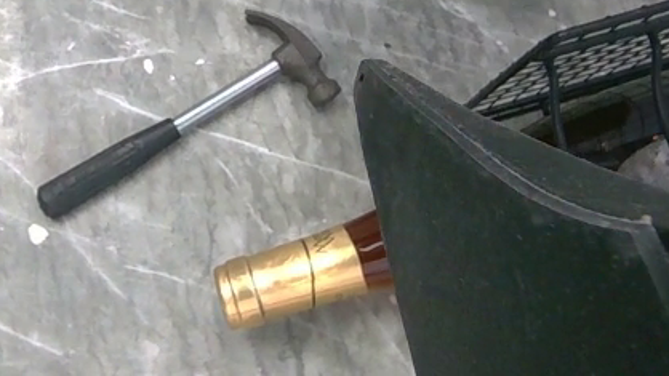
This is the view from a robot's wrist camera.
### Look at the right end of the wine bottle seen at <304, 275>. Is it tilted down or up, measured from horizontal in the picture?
up

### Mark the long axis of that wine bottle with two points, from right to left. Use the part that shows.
<389, 249> and <219, 301>

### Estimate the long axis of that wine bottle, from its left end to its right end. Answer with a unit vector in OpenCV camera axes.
x=0.94, y=-0.31, z=0.13

